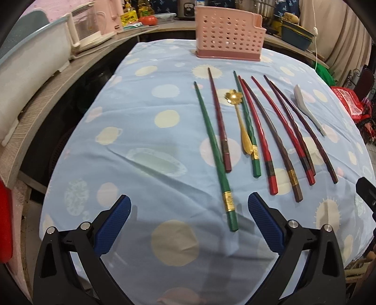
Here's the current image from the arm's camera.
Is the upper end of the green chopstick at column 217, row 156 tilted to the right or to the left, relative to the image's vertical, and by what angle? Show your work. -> Ends: upper column 194, row 81; lower column 234, row 231
Result: to the left by 15°
